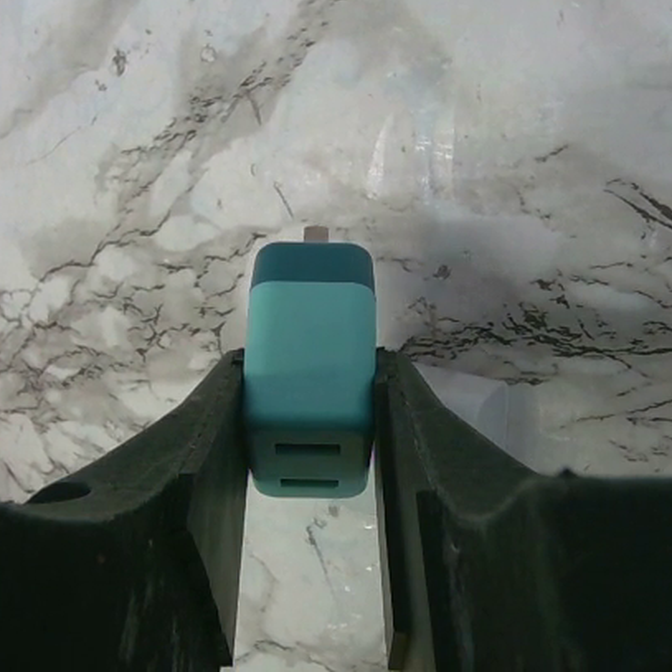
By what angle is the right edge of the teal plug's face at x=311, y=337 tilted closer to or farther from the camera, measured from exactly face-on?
closer to the camera by 2°

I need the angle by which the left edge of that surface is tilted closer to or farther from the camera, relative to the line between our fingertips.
closer to the camera by 2°

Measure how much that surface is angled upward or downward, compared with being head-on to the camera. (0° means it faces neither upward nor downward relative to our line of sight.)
upward by 32°

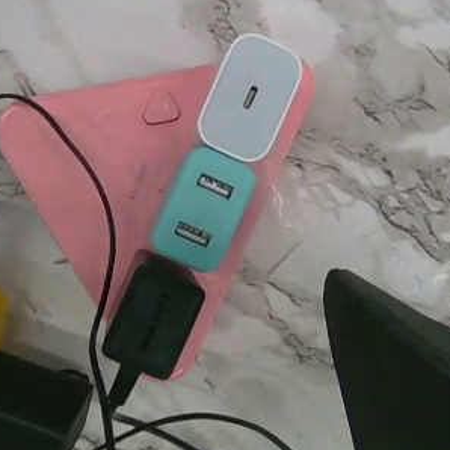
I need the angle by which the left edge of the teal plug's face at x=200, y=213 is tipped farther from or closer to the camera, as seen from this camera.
closer to the camera by 2°

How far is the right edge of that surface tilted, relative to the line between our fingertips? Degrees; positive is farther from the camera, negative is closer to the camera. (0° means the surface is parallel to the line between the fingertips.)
-1

